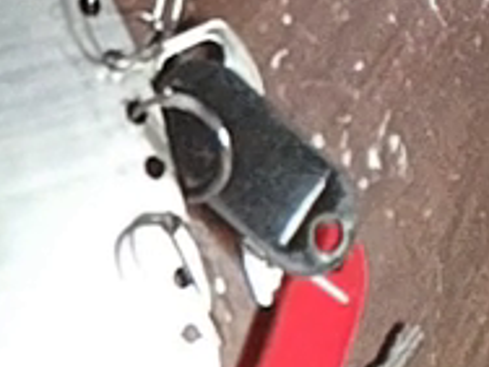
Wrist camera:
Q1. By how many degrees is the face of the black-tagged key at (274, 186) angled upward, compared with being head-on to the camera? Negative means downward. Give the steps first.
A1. Normal (right, down, forward): (0.40, 0.03, -0.91)
Result: -2

